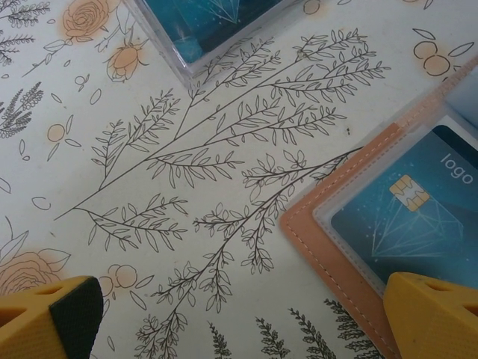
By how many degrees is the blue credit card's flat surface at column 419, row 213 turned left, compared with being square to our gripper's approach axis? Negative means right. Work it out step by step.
Normal (right, down, forward): [-0.19, -0.23, -0.96]
Fingers: [0.00, -0.43, 0.90]
Result: 13
